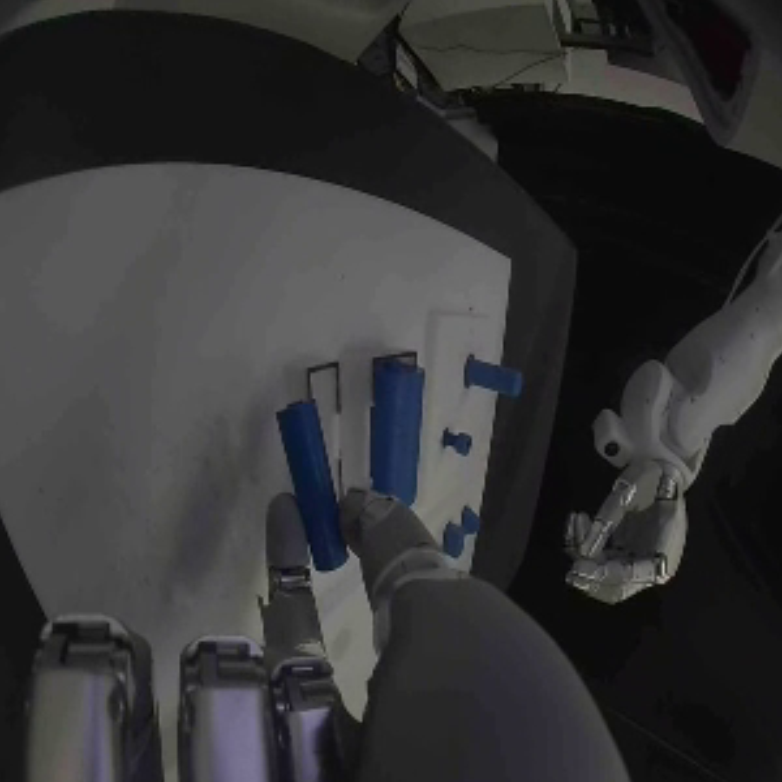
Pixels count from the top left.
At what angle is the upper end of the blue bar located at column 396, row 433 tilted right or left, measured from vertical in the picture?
Right by 3°
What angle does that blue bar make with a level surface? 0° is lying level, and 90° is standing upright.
1°
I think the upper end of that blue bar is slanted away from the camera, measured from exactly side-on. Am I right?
No
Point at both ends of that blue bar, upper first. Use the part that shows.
column 399, row 361 and column 392, row 503
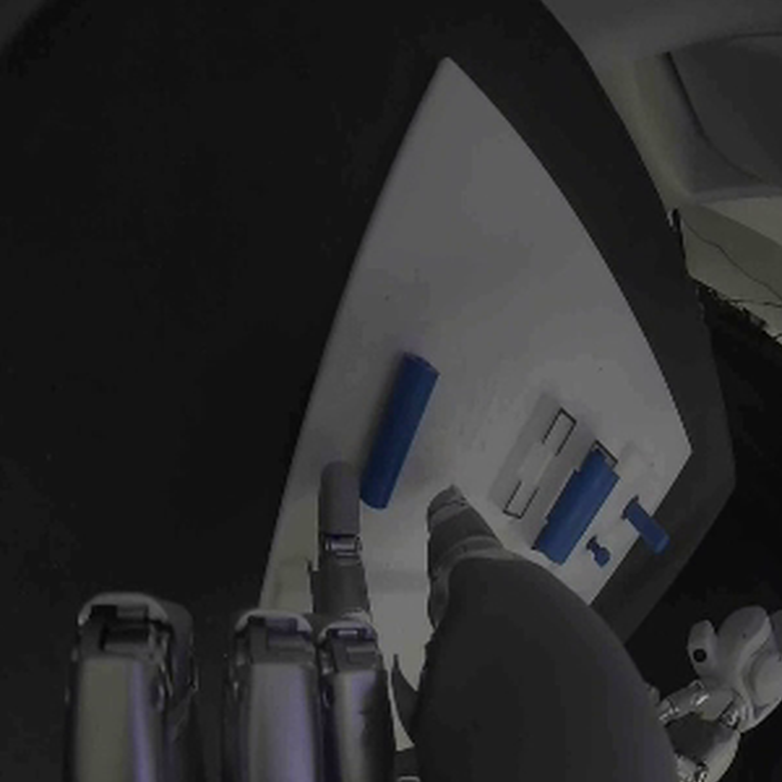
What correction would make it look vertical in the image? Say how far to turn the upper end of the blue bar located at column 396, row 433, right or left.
Turn it left by 21°
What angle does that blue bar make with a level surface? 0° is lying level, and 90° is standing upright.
1°
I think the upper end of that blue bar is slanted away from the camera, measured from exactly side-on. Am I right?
No
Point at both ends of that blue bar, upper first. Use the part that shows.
column 423, row 360 and column 369, row 504
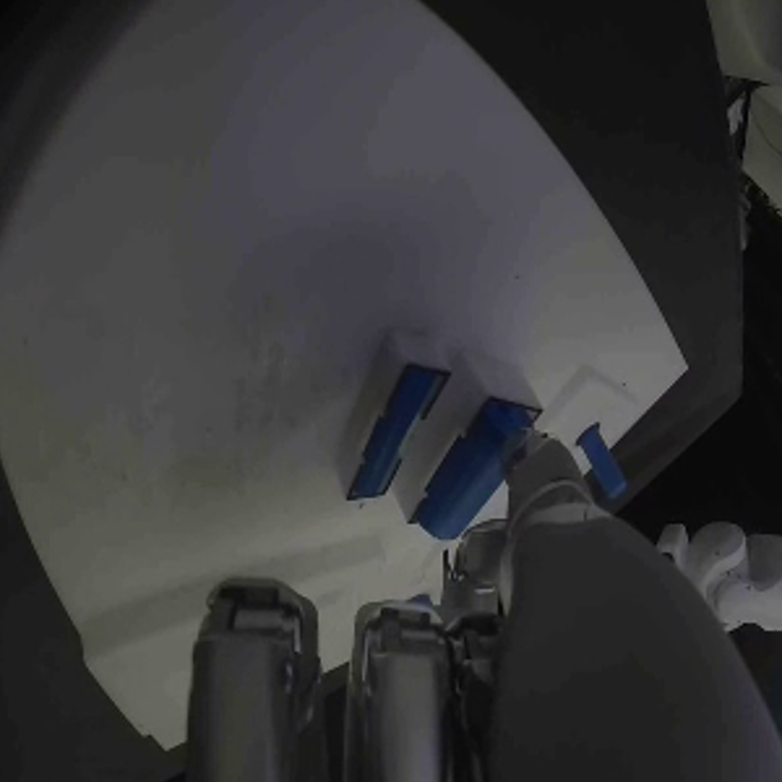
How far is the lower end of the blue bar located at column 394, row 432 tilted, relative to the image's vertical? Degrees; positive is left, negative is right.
26
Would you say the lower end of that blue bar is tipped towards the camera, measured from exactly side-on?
No
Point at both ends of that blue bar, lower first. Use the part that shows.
column 359, row 506 and column 431, row 359
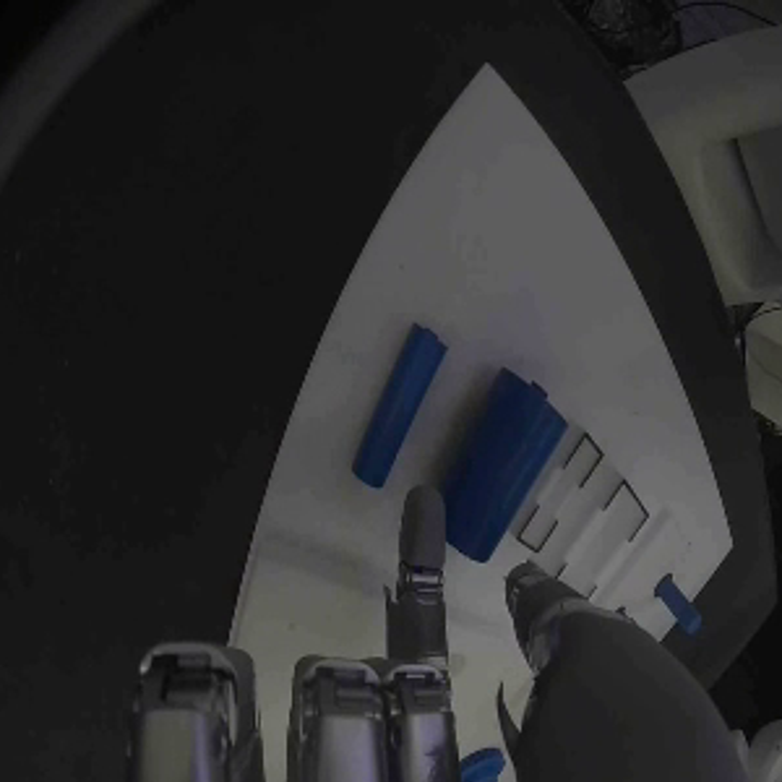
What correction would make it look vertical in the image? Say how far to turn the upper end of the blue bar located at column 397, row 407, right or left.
Turn it left by 24°
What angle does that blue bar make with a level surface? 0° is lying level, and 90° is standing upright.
1°
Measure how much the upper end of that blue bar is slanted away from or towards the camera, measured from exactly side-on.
Towards by 7°
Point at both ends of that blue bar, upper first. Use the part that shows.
column 433, row 333 and column 365, row 482
